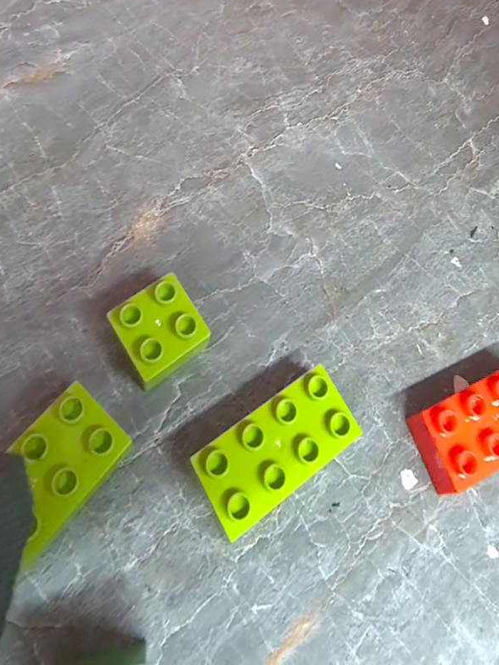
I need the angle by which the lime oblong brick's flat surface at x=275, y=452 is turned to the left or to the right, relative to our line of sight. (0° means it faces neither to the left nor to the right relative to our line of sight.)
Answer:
10 degrees right
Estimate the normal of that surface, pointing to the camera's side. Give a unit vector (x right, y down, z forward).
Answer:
(0.13, -0.26, -0.96)
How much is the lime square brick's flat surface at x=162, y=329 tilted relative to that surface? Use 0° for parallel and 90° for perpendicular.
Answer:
1 degree
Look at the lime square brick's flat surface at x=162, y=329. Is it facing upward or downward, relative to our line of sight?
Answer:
Up
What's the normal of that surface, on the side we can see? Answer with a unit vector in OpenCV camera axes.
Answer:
(0.13, -0.25, -0.96)
